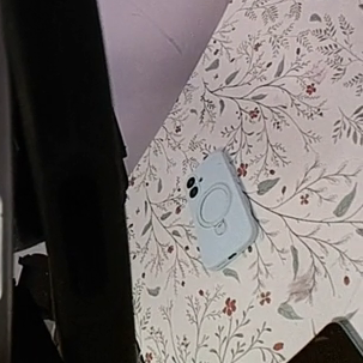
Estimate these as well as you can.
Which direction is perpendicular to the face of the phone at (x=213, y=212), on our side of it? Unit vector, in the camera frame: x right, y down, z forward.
[-0.71, -0.38, -0.59]

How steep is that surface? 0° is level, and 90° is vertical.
1°

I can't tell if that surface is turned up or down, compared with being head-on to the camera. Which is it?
up

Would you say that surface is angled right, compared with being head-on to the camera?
no

